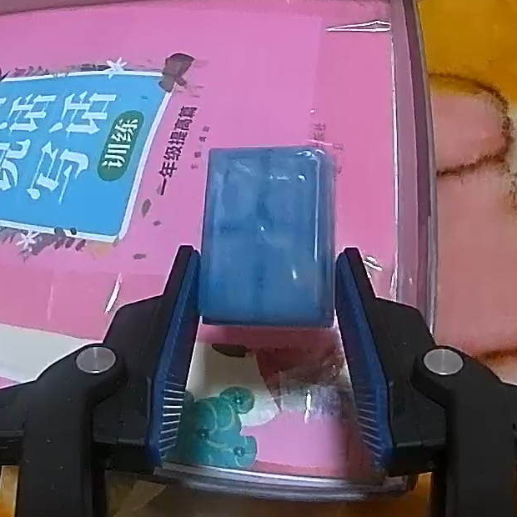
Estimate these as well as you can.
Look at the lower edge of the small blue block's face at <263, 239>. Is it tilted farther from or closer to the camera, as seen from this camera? closer
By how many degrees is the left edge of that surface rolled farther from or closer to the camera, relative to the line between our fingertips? farther by 10°
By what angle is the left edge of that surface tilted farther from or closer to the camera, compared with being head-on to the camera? farther by 10°
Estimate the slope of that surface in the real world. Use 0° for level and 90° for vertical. 18°
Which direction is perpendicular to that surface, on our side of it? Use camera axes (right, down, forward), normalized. x=-0.18, y=-0.14, z=-0.97
